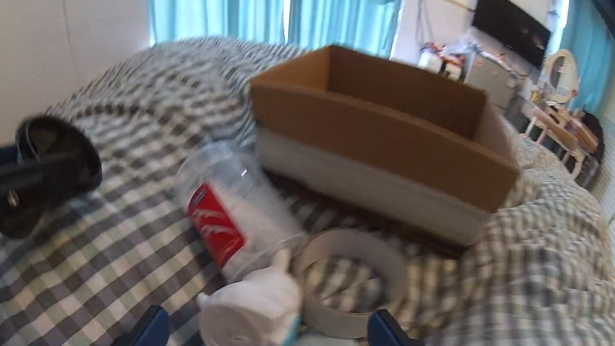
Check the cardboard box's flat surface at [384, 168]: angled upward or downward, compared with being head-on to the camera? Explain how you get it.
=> Normal (right, down, forward): [-0.39, 0.55, -0.74]
Result: down
